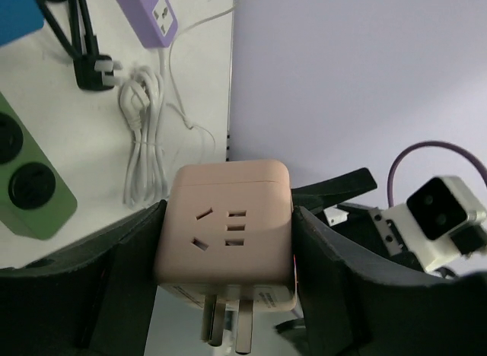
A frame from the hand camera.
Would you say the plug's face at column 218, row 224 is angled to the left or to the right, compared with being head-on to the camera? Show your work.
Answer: Normal (right, down, forward): (-0.14, -0.52, -0.84)
Result: left
